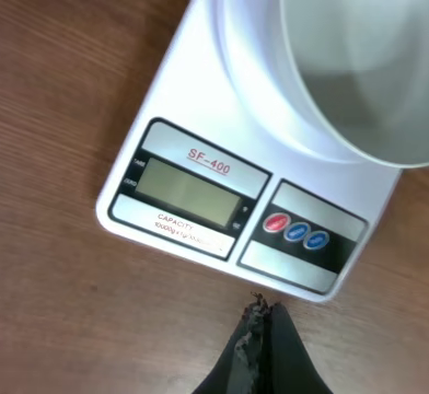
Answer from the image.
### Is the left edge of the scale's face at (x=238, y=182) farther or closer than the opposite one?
closer

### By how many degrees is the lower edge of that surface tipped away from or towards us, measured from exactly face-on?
11° away

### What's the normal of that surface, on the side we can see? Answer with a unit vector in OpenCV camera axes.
[0.17, 0.23, -0.96]

